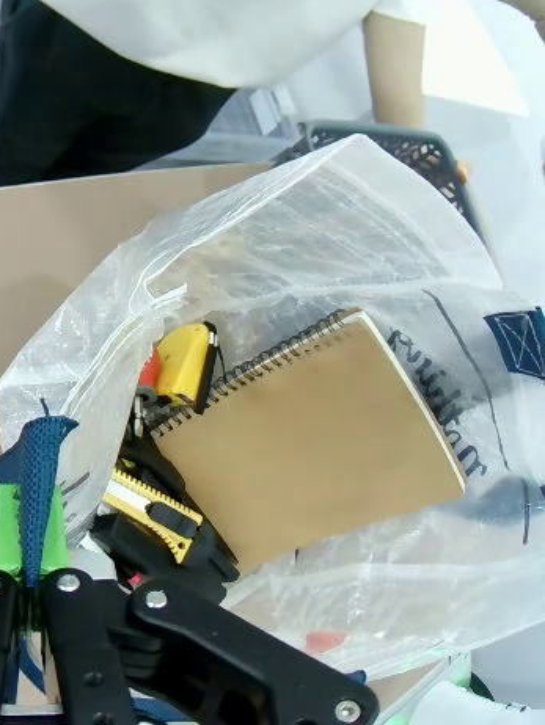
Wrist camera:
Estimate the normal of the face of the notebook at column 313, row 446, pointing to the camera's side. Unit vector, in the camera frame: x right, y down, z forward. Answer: x=-0.31, y=0.53, z=-0.79
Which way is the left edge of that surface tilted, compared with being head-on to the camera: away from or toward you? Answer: away from me
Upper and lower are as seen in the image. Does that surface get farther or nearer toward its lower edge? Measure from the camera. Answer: farther
